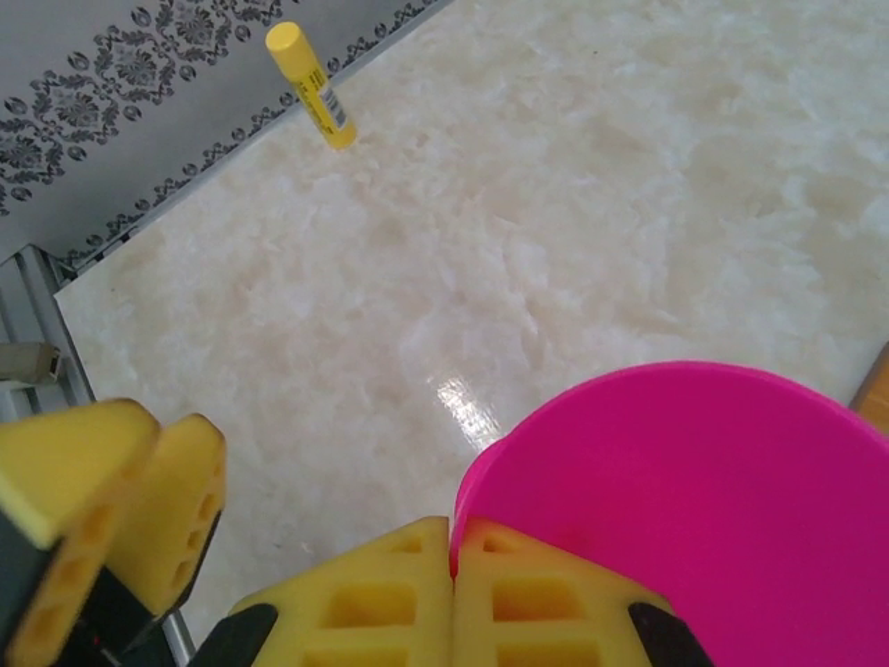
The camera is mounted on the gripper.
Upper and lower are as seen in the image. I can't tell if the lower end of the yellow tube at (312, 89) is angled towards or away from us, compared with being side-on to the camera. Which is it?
Away
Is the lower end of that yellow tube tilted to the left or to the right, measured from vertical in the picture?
Right
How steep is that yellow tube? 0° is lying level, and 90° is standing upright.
89 deg
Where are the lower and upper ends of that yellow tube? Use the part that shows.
(346, 146) and (275, 25)
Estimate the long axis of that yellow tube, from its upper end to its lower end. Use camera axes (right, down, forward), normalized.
x=0.23, y=0.37, z=0.90
